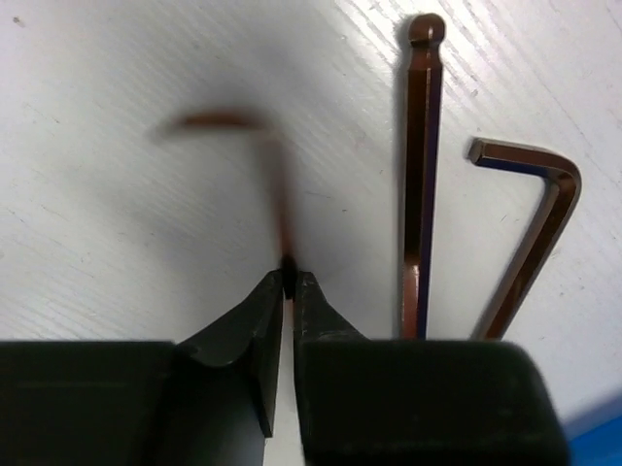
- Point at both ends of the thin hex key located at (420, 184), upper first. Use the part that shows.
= (428, 14) and (412, 338)
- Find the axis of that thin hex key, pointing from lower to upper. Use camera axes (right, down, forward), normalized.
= [-0.10, -0.85, -0.51]
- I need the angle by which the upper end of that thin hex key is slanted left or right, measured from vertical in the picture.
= 3° right
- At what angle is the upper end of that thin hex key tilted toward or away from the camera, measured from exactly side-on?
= 29° toward
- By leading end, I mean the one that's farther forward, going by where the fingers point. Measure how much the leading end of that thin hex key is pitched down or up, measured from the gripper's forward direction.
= 71° up
